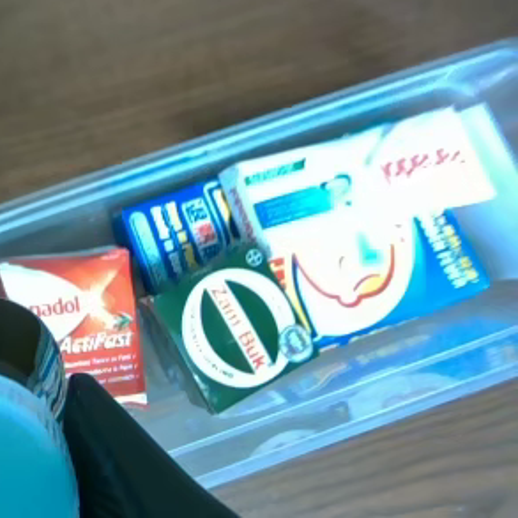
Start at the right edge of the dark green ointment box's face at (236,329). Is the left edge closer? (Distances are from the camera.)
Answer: yes
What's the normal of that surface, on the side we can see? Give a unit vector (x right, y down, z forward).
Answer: (0.46, -0.10, -0.88)
